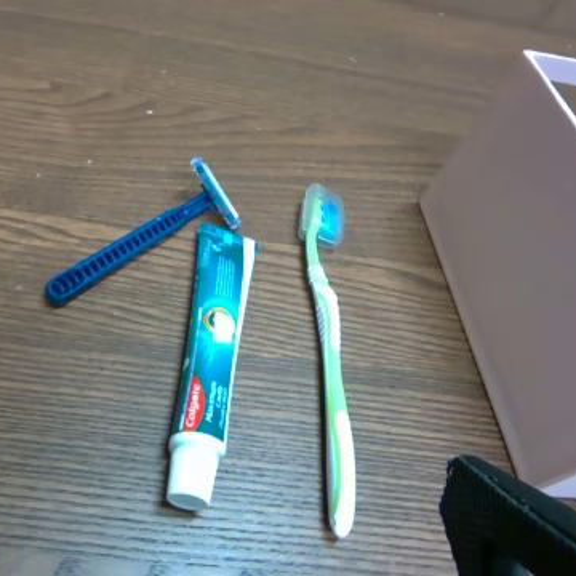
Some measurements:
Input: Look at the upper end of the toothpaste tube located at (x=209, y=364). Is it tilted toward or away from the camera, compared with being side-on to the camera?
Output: away
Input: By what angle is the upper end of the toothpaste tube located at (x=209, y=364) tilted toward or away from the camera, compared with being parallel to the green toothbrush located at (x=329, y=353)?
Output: away by 3 degrees
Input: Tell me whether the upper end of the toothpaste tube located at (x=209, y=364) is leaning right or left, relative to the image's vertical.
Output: right
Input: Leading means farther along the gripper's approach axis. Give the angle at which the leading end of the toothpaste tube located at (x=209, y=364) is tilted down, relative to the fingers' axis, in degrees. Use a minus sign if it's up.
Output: -22
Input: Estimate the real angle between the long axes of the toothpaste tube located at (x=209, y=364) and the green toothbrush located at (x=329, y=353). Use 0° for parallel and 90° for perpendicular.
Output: 5 degrees
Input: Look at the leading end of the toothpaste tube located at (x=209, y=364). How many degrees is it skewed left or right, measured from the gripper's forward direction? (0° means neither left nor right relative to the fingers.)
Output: right by 8 degrees
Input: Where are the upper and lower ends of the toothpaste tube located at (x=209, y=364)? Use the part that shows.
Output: (x=228, y=227) and (x=187, y=509)
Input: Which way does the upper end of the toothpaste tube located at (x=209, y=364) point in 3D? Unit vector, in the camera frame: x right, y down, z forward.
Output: [0.02, -0.74, 0.68]
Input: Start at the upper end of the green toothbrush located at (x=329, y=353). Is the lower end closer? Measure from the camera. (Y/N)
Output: Y
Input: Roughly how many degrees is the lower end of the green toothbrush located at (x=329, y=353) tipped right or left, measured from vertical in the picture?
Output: right by 6 degrees
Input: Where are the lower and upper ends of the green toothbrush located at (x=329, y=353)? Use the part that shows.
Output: (x=348, y=537) and (x=311, y=184)
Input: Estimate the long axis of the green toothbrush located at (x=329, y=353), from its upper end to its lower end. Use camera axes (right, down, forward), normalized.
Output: [0.04, 0.78, -0.62]
